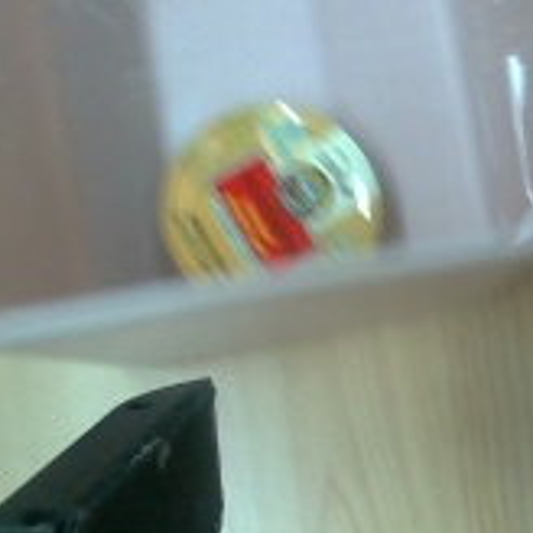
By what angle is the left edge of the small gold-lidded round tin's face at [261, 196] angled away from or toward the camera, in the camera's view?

Away by 13°

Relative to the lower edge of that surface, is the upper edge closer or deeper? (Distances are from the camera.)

Deeper

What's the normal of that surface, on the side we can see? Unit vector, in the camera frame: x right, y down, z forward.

x=-0.21, y=-0.19, z=-0.96

